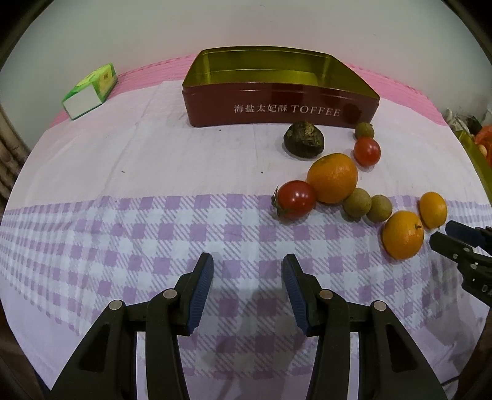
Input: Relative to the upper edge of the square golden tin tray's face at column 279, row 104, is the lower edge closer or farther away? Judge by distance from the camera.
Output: Farther away.
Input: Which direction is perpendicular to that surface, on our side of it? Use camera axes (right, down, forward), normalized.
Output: x=0.06, y=0.84, z=-0.53
